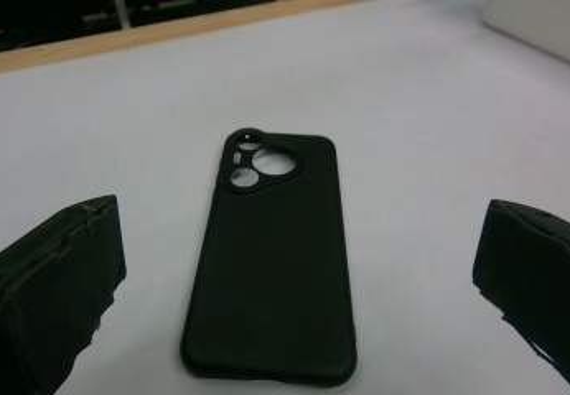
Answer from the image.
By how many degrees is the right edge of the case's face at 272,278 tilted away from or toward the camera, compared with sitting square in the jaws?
2 deg away
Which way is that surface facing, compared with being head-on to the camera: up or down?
up
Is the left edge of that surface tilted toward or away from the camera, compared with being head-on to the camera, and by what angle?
3 deg toward
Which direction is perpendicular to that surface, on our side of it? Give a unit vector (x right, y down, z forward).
[0.07, -0.68, -0.73]
